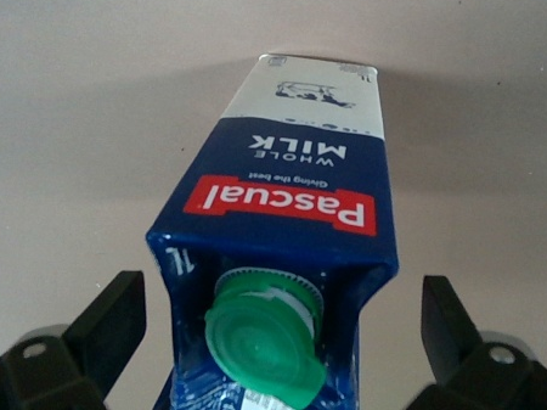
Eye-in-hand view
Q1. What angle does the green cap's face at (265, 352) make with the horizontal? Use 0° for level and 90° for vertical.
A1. 9°

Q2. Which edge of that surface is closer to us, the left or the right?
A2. right

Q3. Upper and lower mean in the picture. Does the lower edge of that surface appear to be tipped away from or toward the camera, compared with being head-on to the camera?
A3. away

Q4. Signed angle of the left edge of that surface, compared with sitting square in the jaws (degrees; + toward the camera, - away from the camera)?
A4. -9

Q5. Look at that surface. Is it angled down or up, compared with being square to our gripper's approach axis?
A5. down

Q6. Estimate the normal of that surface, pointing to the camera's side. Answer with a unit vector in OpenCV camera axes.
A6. [-0.24, 0.41, -0.88]

